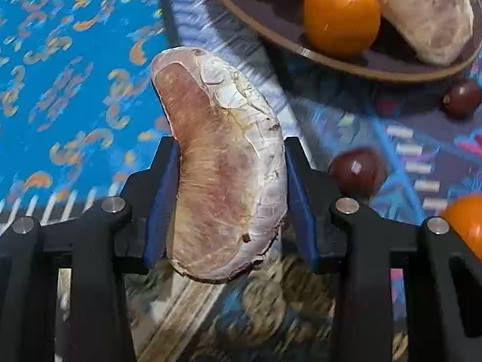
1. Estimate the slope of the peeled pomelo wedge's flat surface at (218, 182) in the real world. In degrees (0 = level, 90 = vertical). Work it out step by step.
Normal (right, down, forward): [-0.34, -0.14, -0.93]
Up: [0.05, -0.25, -0.97]
Result: 23 deg
